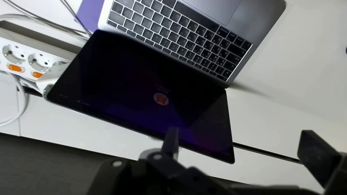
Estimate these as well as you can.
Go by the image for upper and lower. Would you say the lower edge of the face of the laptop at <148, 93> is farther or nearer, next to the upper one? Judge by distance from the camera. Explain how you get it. Normal (right, down, forward): [0.42, -0.66, -0.62]
Result: Nearer.
